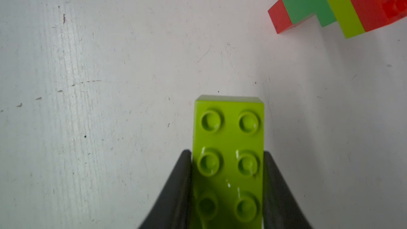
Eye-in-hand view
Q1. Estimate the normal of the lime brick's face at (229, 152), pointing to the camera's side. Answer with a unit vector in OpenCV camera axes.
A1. [-0.08, 0.17, -0.98]

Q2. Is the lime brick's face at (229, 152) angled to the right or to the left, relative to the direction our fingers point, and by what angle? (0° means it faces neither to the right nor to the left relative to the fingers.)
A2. To the right by 2 degrees

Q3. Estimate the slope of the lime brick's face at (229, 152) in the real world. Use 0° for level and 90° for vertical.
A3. 11 degrees

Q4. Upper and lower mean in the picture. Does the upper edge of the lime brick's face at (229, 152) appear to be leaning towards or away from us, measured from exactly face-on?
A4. Towards us

